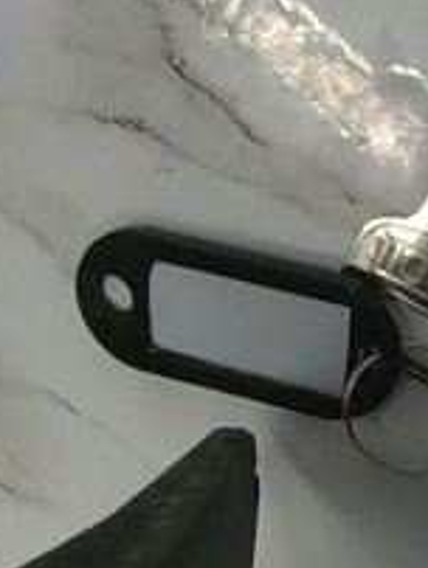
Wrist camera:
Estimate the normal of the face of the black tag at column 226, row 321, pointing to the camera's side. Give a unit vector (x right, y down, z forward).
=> x=-0.42, y=0.32, z=-0.85
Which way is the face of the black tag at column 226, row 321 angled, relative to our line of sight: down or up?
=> Down
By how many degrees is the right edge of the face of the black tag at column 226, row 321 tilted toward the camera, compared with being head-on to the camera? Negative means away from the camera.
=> 26
